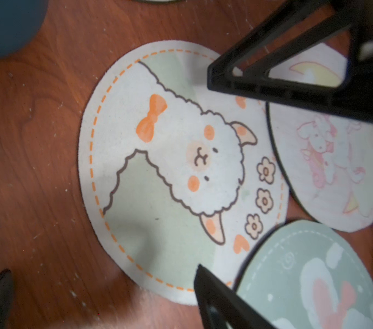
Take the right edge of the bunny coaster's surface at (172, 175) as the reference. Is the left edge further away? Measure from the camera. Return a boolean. false
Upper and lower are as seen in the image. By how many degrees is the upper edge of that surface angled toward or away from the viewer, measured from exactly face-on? 7 degrees away
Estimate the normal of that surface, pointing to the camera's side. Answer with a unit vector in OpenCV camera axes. (0.61, -0.15, -0.77)
